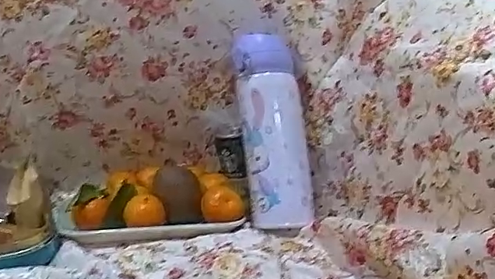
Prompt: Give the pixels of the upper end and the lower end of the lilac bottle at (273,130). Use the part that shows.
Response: (256,32) and (283,230)

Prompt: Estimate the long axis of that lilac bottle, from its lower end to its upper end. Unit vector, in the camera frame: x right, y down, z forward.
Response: x=-0.09, y=-0.99, z=0.11

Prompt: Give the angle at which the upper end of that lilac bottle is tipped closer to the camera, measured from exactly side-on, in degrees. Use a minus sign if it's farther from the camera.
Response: -7

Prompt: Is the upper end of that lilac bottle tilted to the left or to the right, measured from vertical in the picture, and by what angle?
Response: left by 8 degrees

